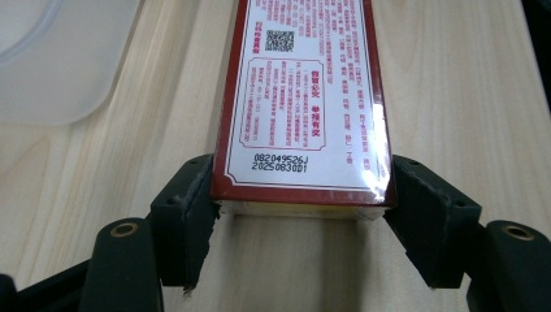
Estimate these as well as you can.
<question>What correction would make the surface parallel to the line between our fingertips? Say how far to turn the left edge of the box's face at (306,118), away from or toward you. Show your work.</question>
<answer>Normal (right, down, forward): x=0.00, y=-0.34, z=-0.94
Line between the fingertips: x=1.00, y=0.00, z=0.00
Result: 0°</answer>
